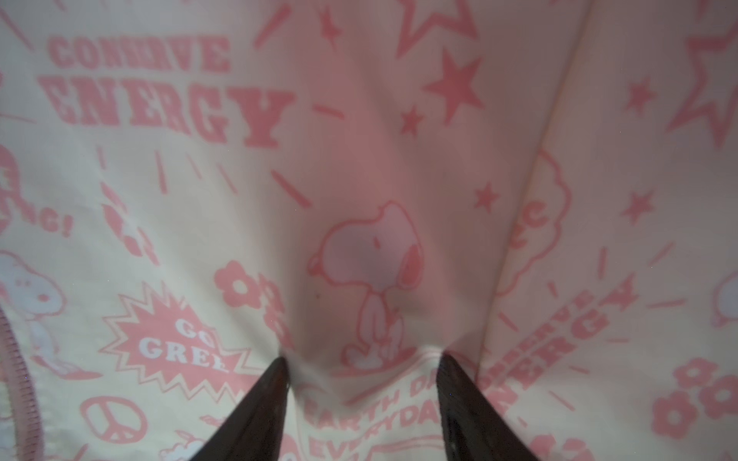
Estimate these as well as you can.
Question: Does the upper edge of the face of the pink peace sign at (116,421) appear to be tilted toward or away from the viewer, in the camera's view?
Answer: Toward

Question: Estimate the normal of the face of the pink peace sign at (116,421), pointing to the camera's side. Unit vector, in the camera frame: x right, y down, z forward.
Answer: x=-0.02, y=0.35, z=-0.94

